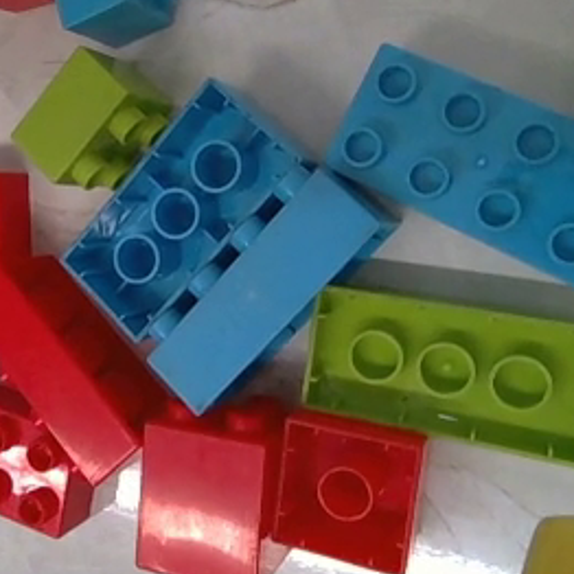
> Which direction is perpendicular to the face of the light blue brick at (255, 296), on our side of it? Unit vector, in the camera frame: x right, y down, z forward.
x=-0.24, y=0.09, z=-0.97
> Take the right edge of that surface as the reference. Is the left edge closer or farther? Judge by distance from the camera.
farther
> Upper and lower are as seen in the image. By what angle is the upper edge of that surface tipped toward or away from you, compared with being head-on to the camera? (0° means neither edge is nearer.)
toward by 6 degrees
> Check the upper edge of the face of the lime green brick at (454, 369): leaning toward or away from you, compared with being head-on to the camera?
toward
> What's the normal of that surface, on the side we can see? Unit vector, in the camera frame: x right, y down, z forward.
x=-0.24, y=0.10, z=-0.97
